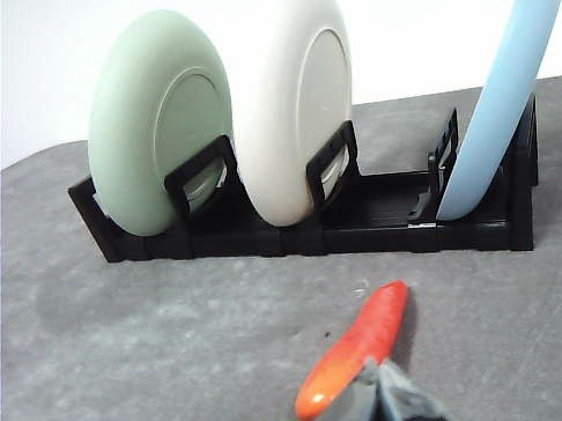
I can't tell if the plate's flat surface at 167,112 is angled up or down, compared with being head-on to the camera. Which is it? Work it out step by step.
Normal (right, down, forward): x=0.90, y=0.24, z=-0.35
Result: Down.
